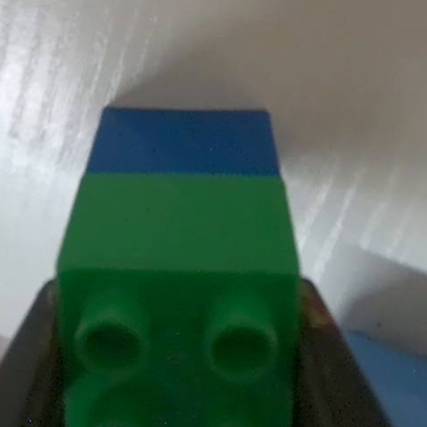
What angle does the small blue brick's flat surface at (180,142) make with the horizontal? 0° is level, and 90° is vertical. 89°.
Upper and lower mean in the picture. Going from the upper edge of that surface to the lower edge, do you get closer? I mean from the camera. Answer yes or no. Yes.
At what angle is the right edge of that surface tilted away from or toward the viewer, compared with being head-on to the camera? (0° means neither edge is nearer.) 3° away from the viewer.
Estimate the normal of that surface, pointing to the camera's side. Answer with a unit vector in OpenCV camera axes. (0.05, -0.79, -0.61)
